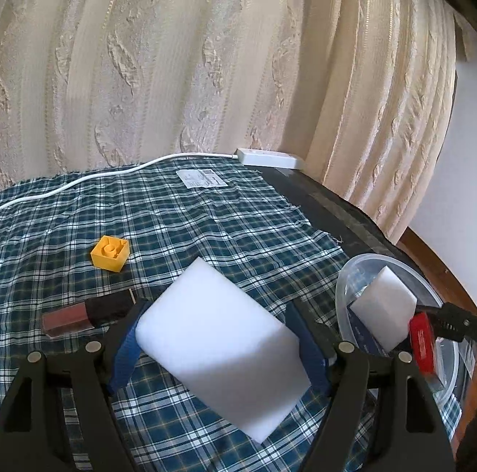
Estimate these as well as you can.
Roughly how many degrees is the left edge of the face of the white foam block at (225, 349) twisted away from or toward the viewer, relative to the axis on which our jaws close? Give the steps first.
Normal (right, down, forward): (0.16, -0.52, -0.84)
Line between the fingertips: (0.99, 0.01, 0.11)
Result: toward by 4 degrees
